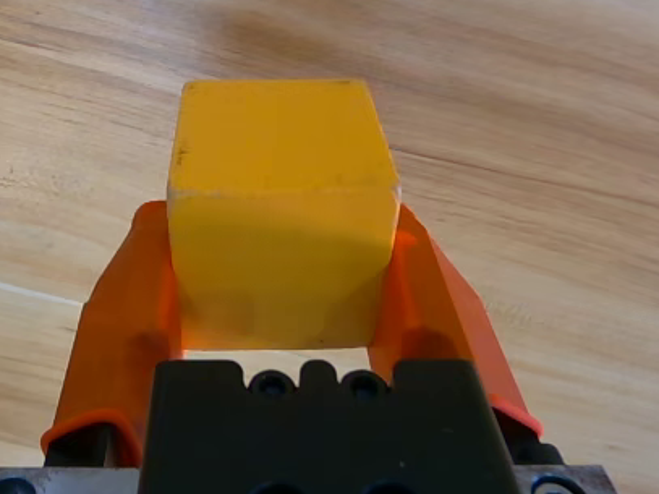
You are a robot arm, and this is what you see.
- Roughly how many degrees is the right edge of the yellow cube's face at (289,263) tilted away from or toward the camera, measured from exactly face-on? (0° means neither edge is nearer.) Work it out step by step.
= Normal (right, down, forward): x=0.13, y=0.64, z=-0.76
Result: 6° away
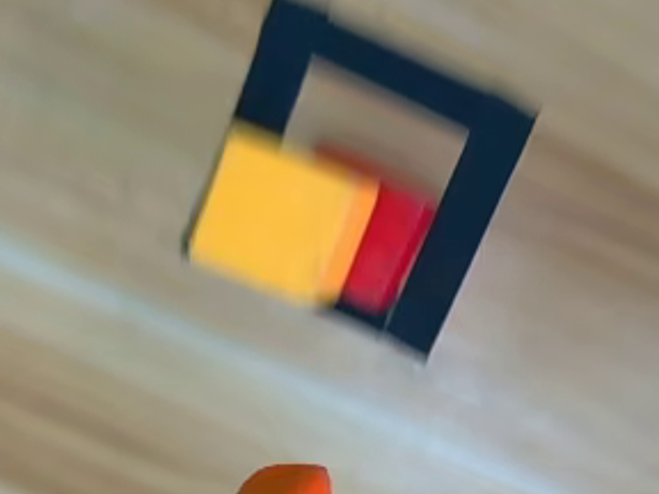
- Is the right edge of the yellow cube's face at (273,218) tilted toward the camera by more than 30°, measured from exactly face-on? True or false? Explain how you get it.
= Normal (right, down, forward): x=-0.25, y=0.05, z=-0.97
Result: false
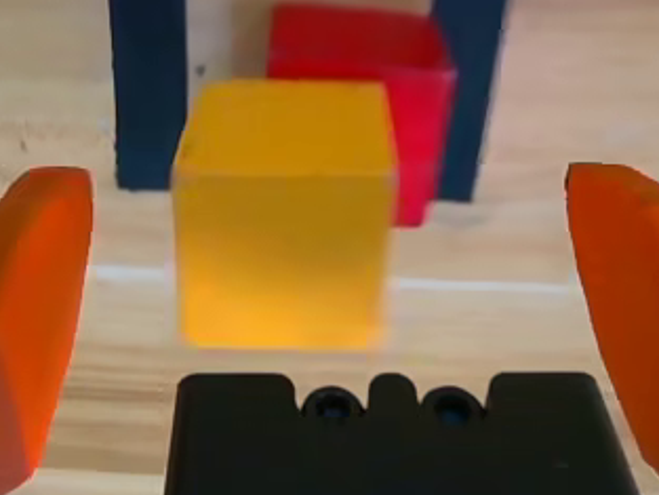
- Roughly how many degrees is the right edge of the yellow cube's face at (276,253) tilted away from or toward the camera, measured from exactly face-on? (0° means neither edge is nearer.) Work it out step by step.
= Normal (right, down, forward): x=0.00, y=0.56, z=-0.83
Result: 4° toward
